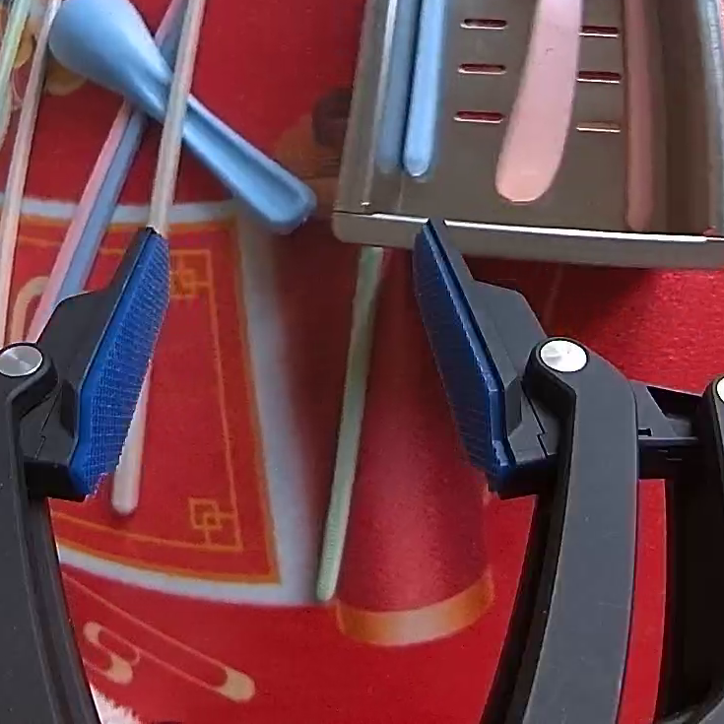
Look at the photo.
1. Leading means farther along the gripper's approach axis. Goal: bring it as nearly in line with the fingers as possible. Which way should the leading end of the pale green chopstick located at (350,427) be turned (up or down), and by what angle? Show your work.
Ends: upper (371,246); lower (323,603)
Axis, lower to upper (right, down, forward): (0.10, -0.99, -0.05)
Fingers: (-0.11, -0.64, 0.76)
Result: Turn it 54 deg down
